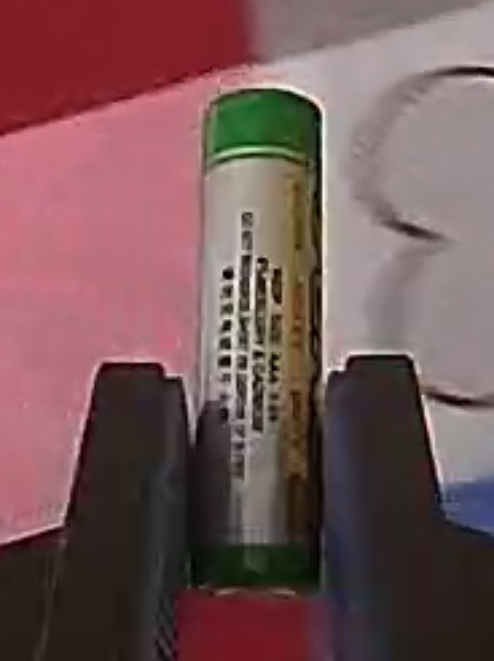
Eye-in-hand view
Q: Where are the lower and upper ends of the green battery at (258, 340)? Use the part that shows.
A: (248, 594) and (268, 86)
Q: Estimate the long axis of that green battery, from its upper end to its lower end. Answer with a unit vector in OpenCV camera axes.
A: (-0.04, 0.86, -0.51)
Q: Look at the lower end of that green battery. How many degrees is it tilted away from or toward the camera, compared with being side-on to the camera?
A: toward by 31 degrees
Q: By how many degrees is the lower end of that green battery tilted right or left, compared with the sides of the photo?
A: left by 2 degrees
